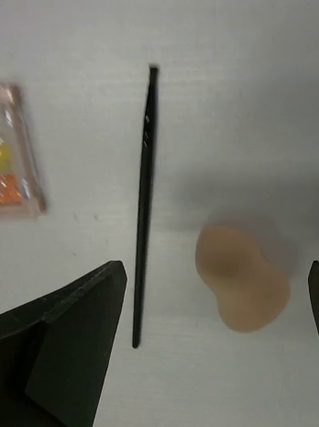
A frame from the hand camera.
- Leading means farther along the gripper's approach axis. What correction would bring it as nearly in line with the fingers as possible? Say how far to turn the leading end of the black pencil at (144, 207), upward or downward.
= turn it 60 degrees down
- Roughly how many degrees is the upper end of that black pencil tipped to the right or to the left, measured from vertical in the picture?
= 4 degrees right
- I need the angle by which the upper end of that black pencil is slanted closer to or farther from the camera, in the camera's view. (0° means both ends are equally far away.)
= 21 degrees closer
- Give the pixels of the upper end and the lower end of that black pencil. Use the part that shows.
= (154, 64) and (135, 347)
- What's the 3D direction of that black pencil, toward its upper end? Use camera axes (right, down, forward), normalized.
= x=0.07, y=-0.94, z=-0.32
